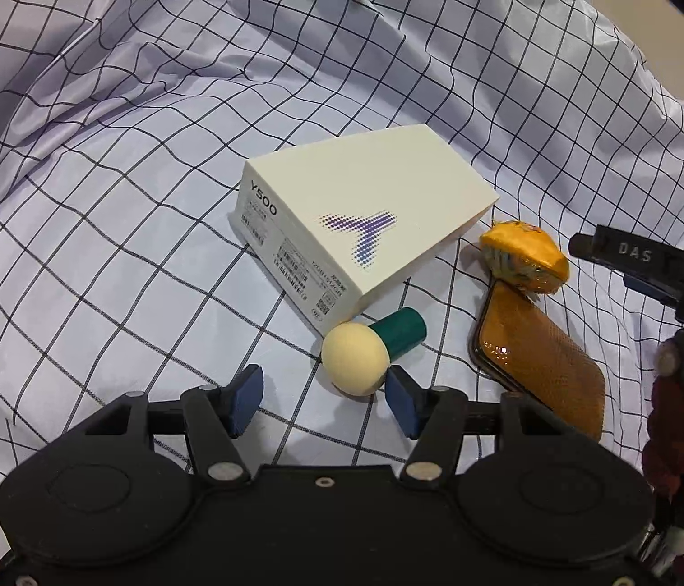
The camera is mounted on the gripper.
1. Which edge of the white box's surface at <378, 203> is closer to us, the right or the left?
Left
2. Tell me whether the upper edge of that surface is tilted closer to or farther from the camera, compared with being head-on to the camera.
Farther
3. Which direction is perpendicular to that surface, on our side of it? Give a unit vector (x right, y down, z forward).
(0.36, -0.48, -0.80)
